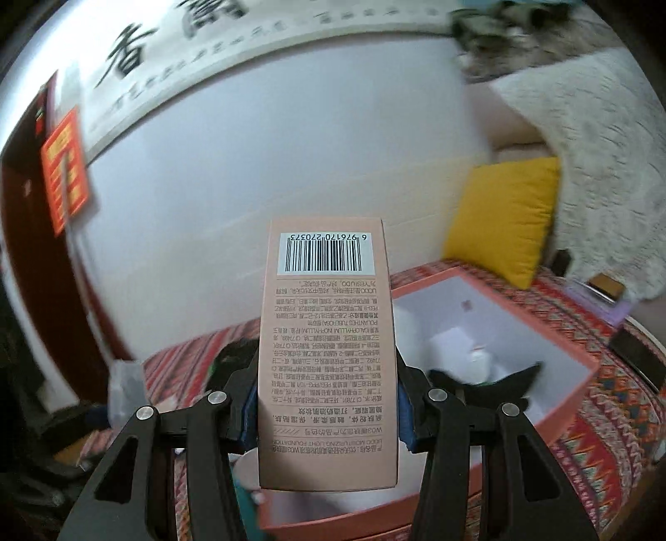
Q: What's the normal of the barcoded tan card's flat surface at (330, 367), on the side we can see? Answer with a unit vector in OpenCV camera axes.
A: [0.00, -0.46, -0.89]
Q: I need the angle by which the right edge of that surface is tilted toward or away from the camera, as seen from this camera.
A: toward by 1°
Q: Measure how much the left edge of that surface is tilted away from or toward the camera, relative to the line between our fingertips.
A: away by 1°
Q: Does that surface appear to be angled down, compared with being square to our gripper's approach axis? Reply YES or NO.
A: NO
